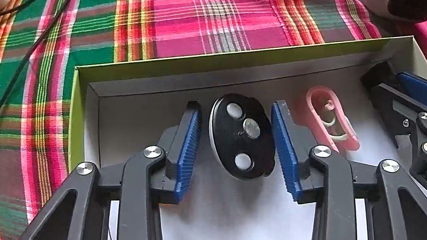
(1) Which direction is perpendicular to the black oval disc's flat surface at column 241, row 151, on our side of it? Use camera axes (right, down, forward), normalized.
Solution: [0.45, -0.17, -0.87]
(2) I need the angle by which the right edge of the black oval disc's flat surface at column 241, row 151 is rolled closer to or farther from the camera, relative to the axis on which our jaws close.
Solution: Farther by 31°
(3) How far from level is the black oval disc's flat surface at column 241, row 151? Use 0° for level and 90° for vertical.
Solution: 23°
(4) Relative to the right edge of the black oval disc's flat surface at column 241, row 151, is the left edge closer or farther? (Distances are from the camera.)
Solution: Closer
